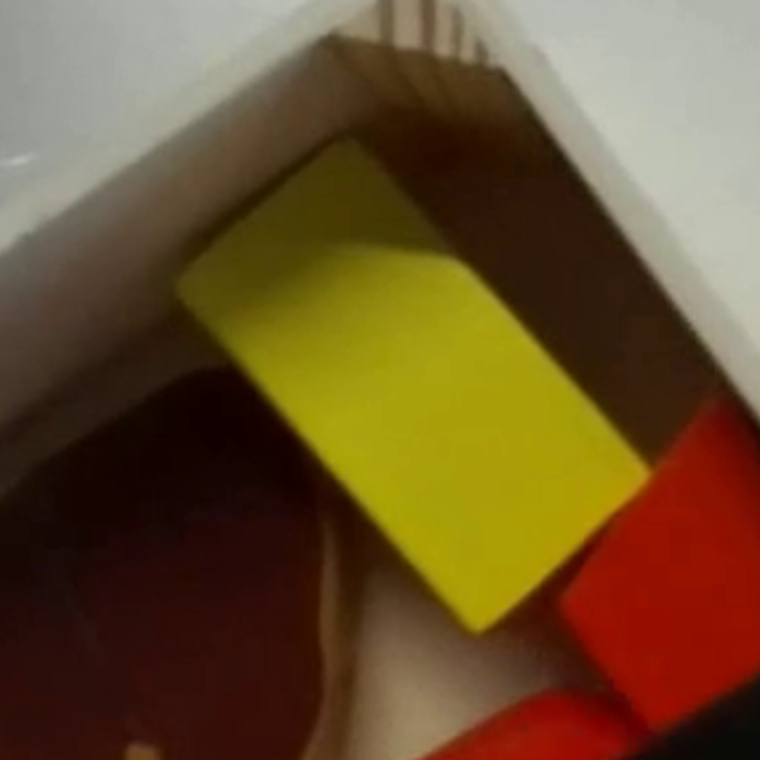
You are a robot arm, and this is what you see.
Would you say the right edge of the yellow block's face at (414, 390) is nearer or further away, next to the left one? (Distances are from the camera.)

Nearer.

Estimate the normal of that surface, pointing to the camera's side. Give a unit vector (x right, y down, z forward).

(-0.22, -0.10, -0.97)

